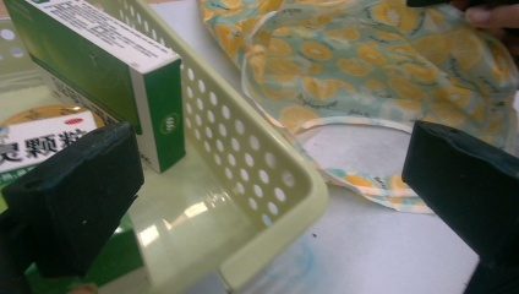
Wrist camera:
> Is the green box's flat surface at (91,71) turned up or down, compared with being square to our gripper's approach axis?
down
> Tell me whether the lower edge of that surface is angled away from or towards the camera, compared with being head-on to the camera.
away
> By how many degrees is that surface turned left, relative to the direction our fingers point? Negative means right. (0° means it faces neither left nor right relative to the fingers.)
34
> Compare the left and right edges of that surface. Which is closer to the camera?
right
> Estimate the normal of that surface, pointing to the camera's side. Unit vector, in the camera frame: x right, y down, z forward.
x=-0.53, y=0.54, z=-0.65
